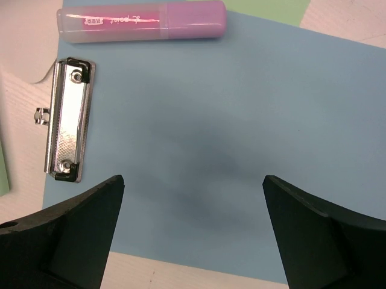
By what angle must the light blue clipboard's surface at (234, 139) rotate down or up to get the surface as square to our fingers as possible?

Turn it down by 38°.

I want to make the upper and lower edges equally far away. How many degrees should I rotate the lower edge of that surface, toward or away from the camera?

Turn it toward the camera by 9°.

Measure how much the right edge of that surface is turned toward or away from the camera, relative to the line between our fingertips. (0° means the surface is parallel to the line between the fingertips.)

0°.

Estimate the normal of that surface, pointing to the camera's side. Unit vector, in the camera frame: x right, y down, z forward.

x=0.00, y=0.17, z=-0.99

